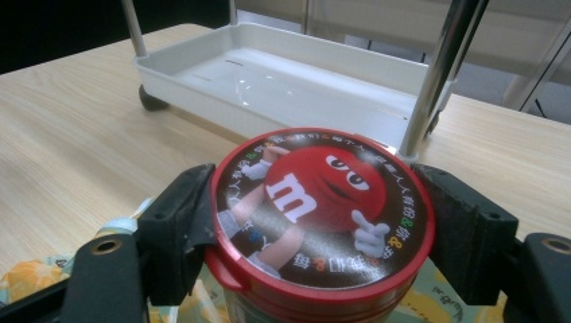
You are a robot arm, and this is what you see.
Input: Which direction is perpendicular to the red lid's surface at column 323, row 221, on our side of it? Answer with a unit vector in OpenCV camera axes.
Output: (0.06, -0.74, -0.67)
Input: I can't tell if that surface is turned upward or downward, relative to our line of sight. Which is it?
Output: Up.
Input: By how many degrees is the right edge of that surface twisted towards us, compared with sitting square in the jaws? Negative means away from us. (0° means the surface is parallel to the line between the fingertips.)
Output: -3
